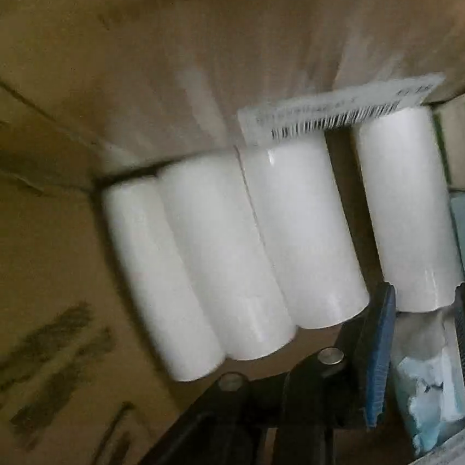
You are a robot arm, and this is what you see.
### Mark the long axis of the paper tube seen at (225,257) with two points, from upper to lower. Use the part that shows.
(199,155) and (264,355)

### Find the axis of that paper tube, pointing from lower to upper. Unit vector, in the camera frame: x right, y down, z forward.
x=-0.29, y=-0.95, z=-0.15

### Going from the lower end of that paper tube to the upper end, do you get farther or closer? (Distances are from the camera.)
Closer.

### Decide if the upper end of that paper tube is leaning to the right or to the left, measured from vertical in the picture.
Left.

